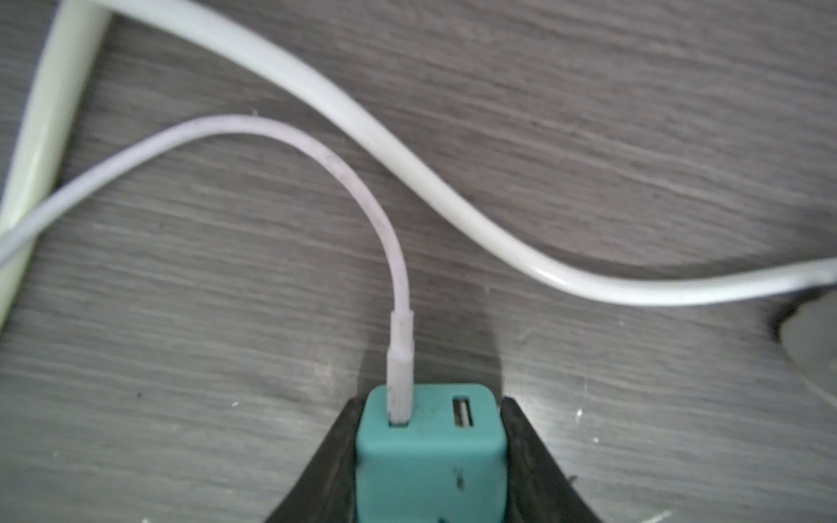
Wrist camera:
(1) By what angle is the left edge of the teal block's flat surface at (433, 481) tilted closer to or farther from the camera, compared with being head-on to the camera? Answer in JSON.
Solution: {"direction": "closer", "degrees": 4}
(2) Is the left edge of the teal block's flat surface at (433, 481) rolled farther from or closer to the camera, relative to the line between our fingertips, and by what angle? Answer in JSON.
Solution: {"direction": "closer", "degrees": 2}
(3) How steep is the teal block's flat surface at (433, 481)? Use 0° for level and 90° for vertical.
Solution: 11 degrees.
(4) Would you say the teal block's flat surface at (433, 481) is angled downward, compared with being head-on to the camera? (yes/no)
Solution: Yes.
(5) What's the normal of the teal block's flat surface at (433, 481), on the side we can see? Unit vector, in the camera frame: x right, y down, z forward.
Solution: [0.01, 0.08, -1.00]
